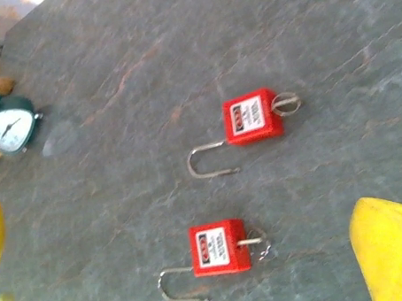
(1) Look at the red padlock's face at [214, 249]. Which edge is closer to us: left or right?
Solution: Right
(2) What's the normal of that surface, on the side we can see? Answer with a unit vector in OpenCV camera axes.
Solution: (-0.62, -0.17, -0.77)
